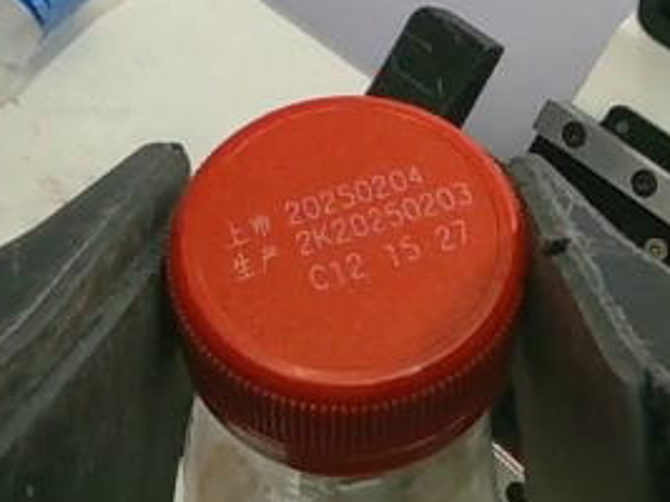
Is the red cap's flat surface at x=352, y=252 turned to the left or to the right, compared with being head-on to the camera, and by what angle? 1° left
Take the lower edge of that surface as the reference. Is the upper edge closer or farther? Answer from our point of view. farther
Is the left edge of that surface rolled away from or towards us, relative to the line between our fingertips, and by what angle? 1° towards
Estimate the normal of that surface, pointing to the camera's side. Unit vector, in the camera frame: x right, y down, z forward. [-0.03, -0.49, -0.87]
